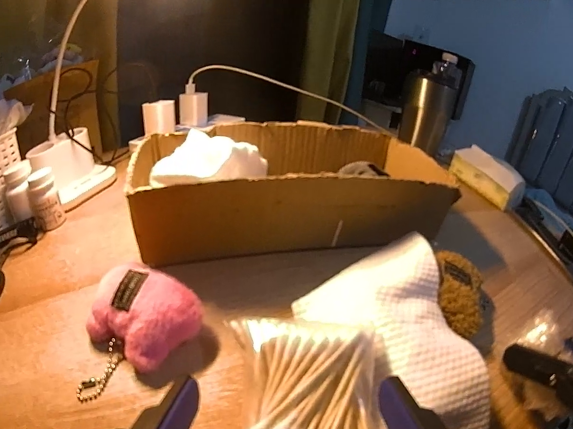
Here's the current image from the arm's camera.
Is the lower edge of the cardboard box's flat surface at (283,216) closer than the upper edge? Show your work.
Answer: Normal (right, down, forward): [0.22, 0.66, -0.72]
Result: no
